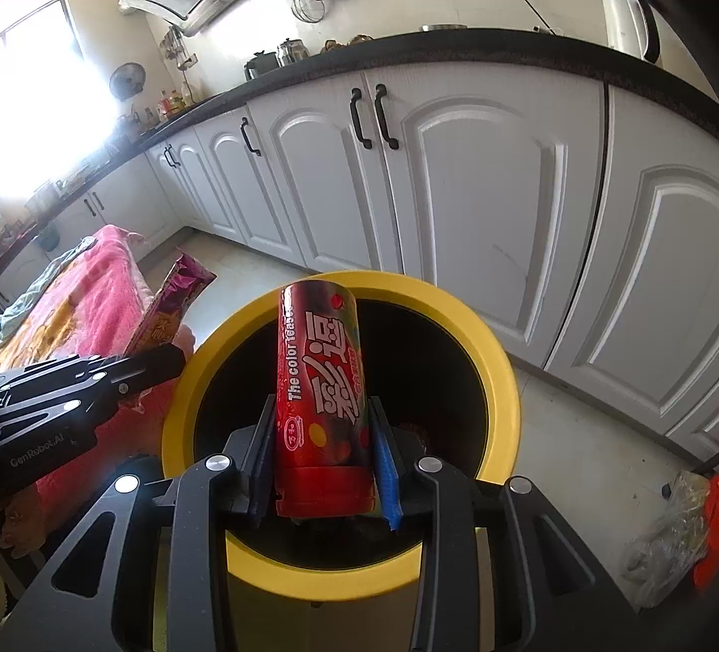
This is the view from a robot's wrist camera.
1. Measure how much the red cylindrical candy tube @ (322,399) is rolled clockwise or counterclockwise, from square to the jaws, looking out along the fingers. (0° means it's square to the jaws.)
3° counterclockwise
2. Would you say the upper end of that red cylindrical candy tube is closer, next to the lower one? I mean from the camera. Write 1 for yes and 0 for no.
0
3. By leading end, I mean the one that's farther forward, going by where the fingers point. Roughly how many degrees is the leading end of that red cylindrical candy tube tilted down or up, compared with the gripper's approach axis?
46° up
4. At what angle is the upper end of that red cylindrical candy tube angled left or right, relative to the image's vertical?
2° left
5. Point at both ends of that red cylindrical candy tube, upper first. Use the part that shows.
(317,279) and (327,518)
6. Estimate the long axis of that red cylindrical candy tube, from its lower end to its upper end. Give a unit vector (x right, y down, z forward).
x=-0.10, y=-0.87, z=0.49
